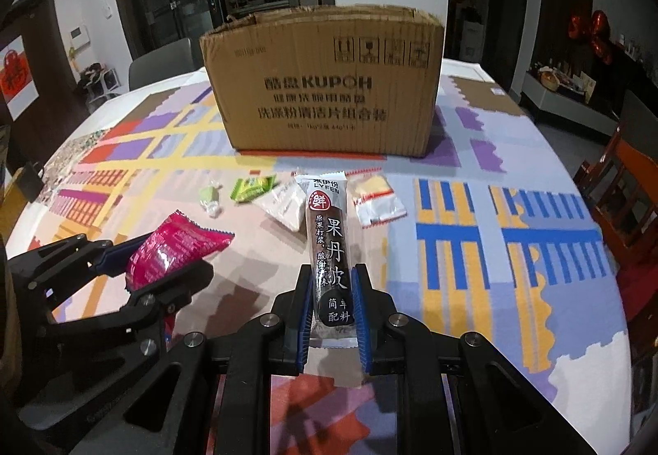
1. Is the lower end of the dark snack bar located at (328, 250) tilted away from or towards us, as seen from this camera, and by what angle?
towards by 28°
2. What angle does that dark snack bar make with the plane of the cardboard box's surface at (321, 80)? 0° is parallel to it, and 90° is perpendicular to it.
78°
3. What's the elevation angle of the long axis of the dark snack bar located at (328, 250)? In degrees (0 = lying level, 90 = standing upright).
5°
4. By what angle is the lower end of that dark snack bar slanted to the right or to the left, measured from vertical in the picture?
right by 3°
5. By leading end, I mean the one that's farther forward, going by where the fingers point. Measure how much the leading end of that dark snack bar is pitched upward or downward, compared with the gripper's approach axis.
up by 39°
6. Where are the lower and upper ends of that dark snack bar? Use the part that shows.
(333, 326) and (324, 173)
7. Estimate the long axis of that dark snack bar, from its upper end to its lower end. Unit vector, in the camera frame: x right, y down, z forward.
(0.05, 0.86, -0.51)
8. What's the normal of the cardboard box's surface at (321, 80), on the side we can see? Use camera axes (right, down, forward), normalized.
(-0.16, 0.82, -0.55)
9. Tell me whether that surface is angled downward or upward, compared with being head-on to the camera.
down
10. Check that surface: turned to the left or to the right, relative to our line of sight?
left
